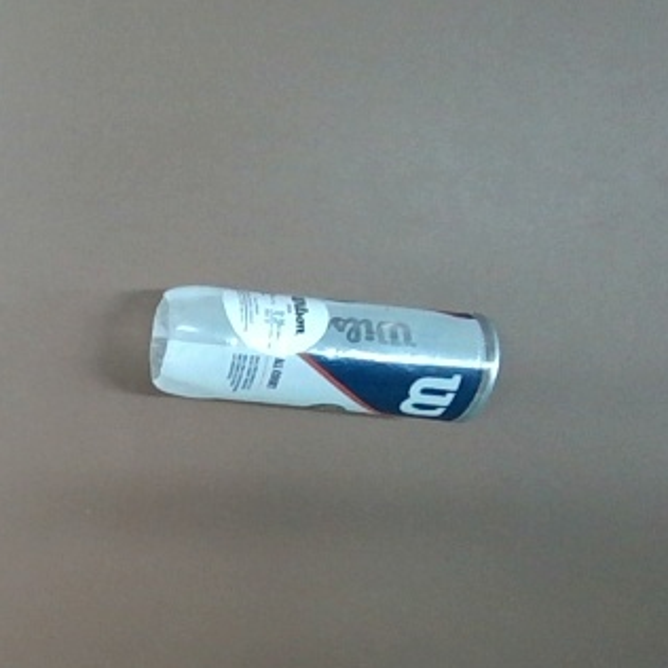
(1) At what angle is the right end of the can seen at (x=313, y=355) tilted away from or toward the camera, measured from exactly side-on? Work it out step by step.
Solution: Ends: right (x=497, y=373); left (x=151, y=339)
Axis, left to right (right, down, forward): [0.92, 0.12, 0.36]
Result: Away by 21 degrees.
